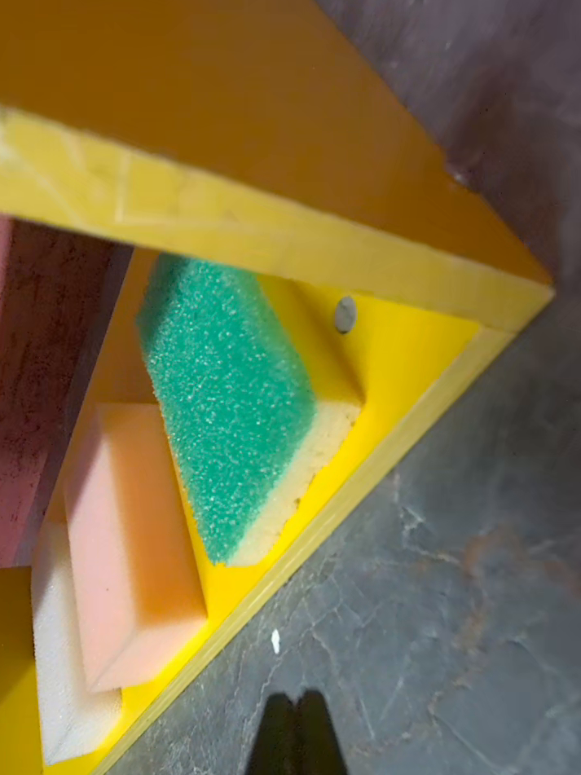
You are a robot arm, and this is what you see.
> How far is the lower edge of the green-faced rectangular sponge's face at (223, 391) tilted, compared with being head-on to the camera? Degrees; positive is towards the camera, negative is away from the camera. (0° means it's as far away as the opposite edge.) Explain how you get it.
Normal (right, down, forward): [-0.81, -0.05, -0.59]
Result: 5
